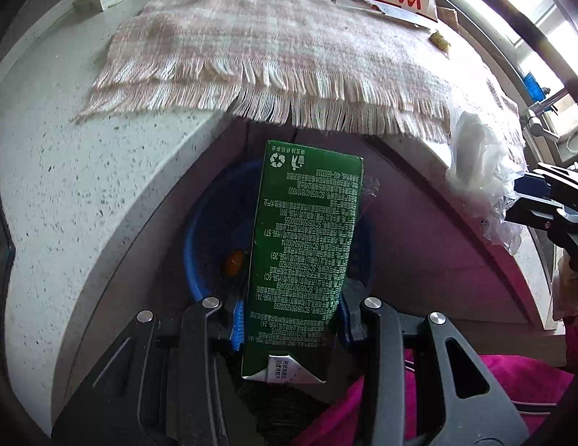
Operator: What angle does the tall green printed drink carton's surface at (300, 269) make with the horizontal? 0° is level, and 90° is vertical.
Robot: 15 degrees
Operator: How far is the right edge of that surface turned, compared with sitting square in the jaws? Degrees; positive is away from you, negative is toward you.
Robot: -1
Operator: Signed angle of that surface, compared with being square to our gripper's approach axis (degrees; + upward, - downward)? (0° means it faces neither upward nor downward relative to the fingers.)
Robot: 18
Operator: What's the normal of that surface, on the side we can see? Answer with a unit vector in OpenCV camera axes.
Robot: x=0.00, y=0.04, z=-1.00
